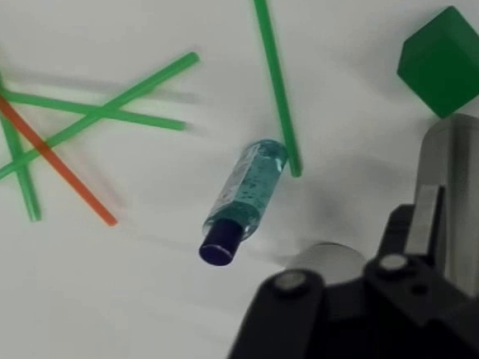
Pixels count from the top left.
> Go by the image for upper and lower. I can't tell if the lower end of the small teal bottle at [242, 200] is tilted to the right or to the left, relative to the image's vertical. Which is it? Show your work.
Ends: lower [209, 263]; upper [273, 140]
Result: To the left
